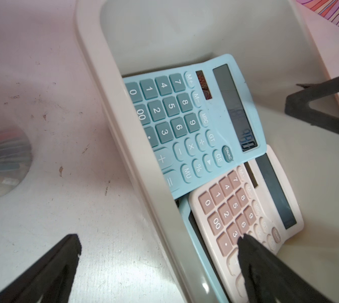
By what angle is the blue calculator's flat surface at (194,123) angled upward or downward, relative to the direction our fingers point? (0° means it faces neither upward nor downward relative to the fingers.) Up by 37 degrees
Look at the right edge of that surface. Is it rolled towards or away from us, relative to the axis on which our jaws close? Away
